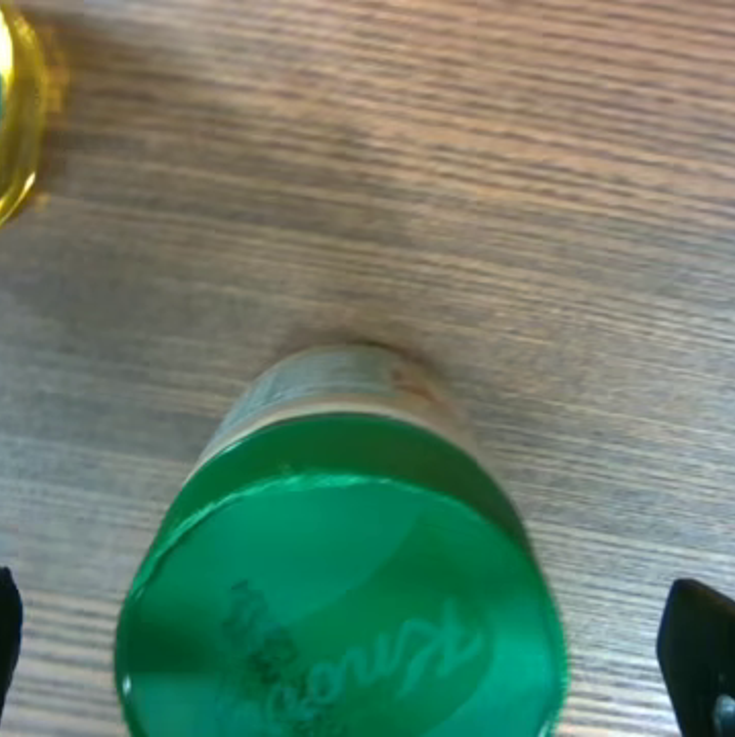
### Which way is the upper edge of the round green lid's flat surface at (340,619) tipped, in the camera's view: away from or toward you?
Toward

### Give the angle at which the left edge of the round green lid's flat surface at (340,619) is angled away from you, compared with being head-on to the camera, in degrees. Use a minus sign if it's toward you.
2

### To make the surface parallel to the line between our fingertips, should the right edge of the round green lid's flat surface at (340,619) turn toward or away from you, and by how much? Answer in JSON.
{"turn": "away", "degrees": 2}

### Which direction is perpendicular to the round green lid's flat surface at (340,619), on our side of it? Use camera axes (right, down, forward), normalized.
[0.00, 0.18, -0.98]

